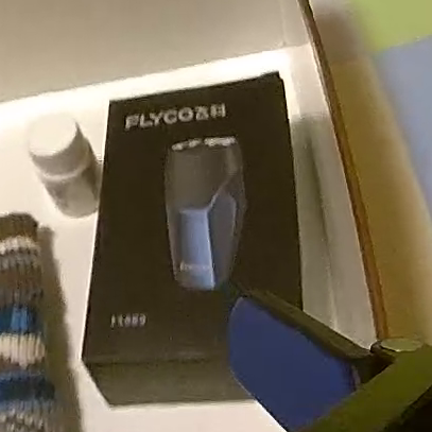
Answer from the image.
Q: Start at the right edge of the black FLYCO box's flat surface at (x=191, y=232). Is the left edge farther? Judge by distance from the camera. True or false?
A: True.
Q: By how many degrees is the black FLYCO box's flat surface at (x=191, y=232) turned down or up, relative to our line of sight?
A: 32 degrees up.
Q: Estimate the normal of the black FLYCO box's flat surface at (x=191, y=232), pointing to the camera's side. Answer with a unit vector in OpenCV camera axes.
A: [-0.16, -0.54, -0.83]
